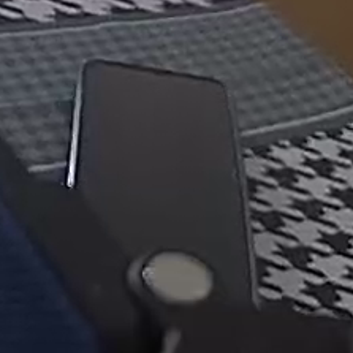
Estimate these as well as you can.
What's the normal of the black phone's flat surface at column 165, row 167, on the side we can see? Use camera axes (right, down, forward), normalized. x=0.29, y=-0.78, z=-0.55
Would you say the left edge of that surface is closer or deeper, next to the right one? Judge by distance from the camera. closer
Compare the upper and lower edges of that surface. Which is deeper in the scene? upper
